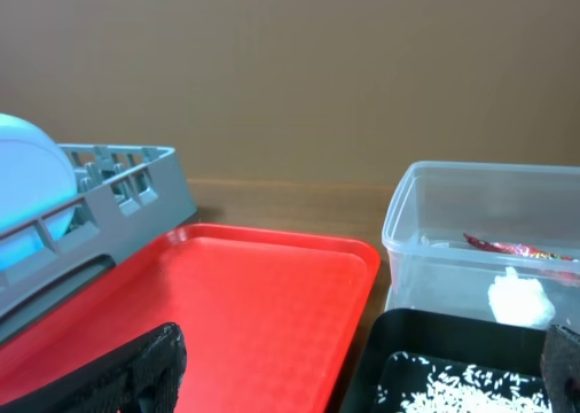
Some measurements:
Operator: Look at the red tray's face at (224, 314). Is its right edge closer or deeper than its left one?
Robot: Closer
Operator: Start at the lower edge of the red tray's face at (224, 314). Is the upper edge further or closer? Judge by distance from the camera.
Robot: Further
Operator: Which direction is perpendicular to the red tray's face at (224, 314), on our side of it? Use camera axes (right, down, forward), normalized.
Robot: (-0.15, -0.89, -0.44)
